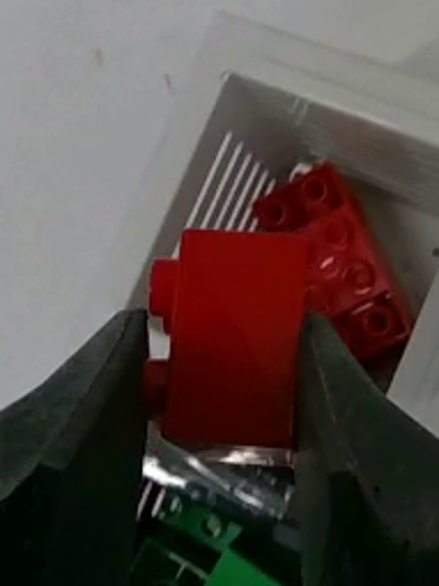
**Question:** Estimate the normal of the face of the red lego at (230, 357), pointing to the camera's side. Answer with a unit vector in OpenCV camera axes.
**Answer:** x=-0.01, y=-0.08, z=-1.00

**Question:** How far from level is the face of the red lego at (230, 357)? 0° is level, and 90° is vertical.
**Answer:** 15 degrees

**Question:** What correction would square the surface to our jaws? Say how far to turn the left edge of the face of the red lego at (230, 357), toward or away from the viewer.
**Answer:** turn it 2 degrees away from the viewer

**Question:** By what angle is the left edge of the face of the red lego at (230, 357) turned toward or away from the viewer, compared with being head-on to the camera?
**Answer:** 0 degrees

